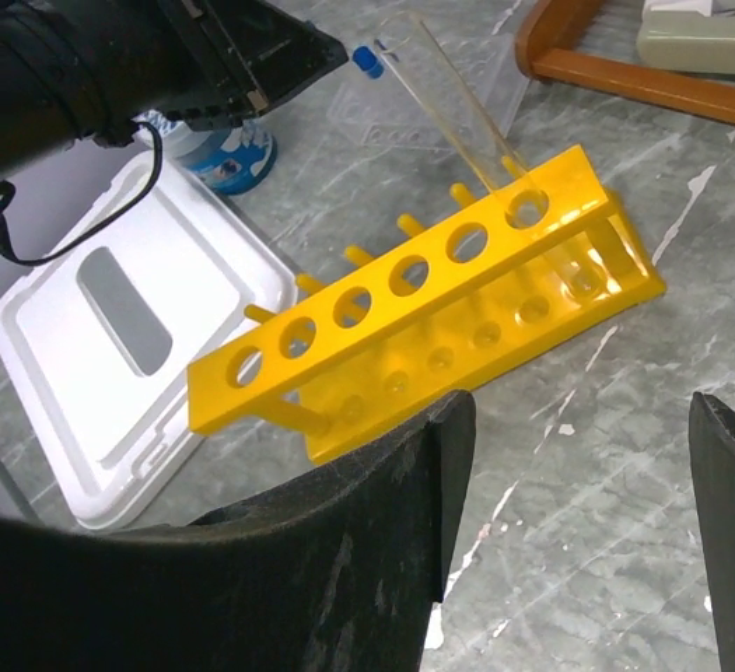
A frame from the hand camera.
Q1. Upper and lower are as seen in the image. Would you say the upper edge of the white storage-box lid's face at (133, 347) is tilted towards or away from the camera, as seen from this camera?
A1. away

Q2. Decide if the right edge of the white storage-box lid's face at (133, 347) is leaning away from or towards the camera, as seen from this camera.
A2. towards

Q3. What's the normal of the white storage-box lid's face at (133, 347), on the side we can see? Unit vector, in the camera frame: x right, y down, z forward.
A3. x=-0.61, y=-0.35, z=-0.71

